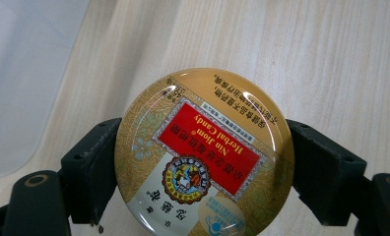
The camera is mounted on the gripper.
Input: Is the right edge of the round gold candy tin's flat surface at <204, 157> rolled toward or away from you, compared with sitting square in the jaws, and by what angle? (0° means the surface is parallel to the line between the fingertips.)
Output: Toward me by 1 degree.
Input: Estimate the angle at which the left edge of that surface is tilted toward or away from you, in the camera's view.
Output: Toward me by 6 degrees.
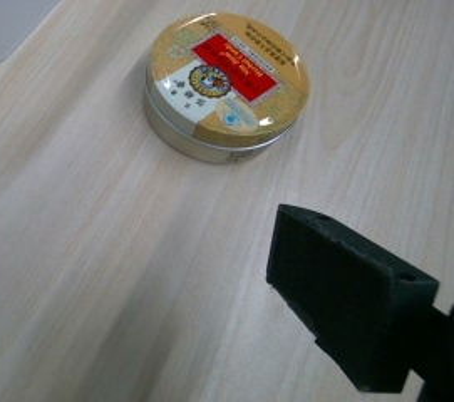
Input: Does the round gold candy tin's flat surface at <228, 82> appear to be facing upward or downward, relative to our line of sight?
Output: Upward.
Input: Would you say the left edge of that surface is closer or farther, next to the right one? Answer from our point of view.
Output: Closer.
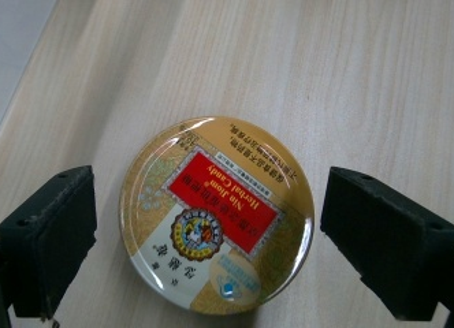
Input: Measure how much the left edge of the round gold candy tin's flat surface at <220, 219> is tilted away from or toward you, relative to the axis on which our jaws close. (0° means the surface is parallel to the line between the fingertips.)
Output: Toward me by 2 degrees.
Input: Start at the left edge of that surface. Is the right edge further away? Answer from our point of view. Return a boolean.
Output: True
